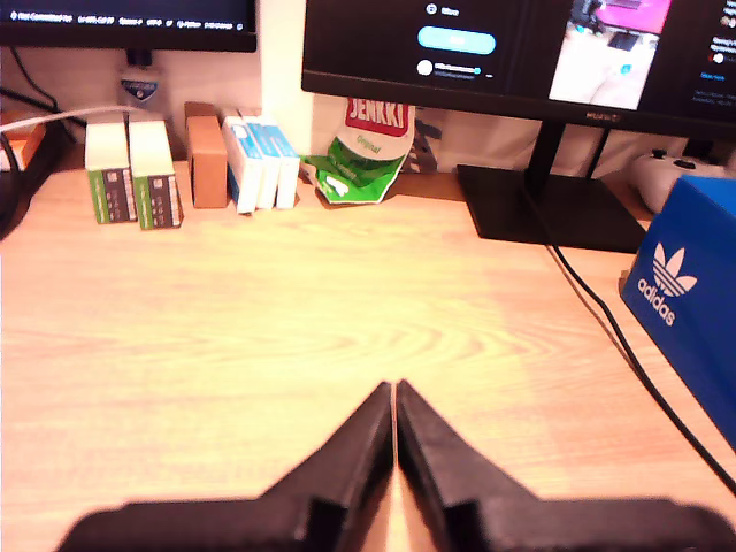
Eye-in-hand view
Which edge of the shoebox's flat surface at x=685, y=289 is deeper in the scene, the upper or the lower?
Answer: Upper
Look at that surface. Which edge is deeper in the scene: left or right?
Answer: Left
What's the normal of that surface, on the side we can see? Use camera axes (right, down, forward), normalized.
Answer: (-0.99, -0.09, -0.08)
